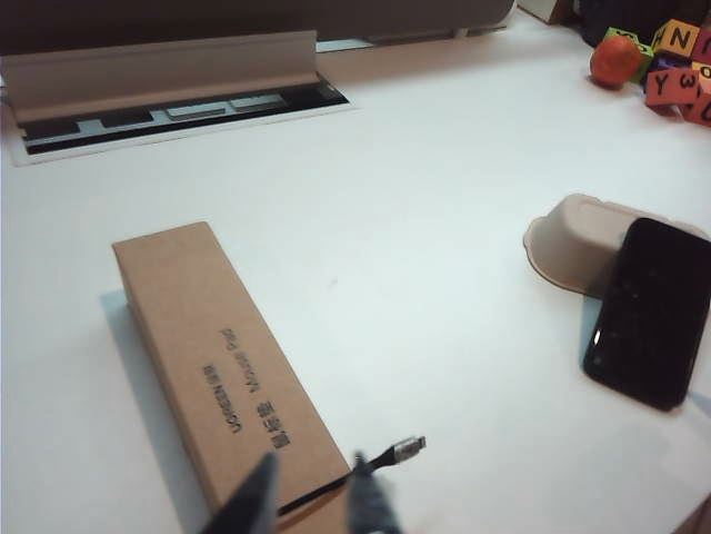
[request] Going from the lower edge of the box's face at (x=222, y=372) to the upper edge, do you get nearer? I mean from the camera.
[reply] No
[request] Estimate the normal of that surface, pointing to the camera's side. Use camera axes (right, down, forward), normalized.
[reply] [0.14, -0.69, -0.71]
